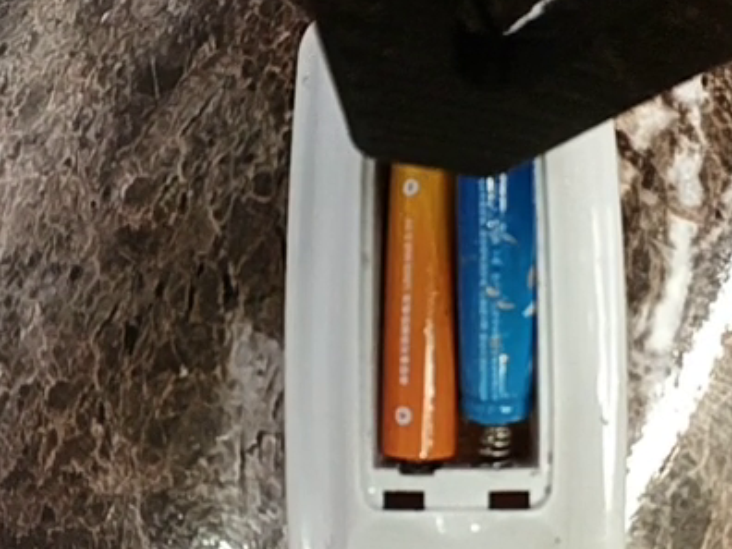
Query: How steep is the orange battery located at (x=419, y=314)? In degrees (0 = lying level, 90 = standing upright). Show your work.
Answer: Ends: lower (x=416, y=463); upper (x=422, y=165)
Axis, upper to lower (right, down, forward): x=-0.03, y=0.99, z=-0.17
Up: x=-0.13, y=-0.16, z=-0.98
Result: 0°.
